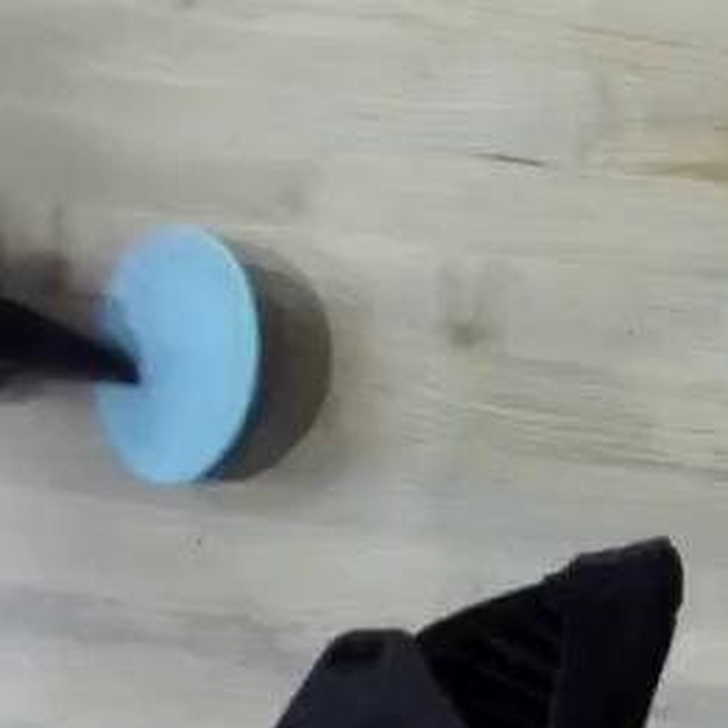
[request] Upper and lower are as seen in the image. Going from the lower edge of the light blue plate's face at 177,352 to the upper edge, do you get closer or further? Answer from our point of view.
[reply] further
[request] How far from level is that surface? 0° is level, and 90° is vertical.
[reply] 1 deg
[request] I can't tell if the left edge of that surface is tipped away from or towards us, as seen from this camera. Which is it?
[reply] away
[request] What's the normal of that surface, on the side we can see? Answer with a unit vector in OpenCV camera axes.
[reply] (-0.50, -0.13, -0.85)
